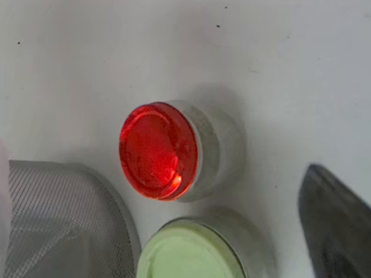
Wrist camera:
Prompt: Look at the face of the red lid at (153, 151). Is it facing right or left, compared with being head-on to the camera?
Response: left

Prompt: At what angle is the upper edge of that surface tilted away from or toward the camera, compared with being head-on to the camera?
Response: toward the camera by 2 deg

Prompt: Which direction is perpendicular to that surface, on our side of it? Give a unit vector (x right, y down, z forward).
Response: [-0.47, 0.01, -0.88]

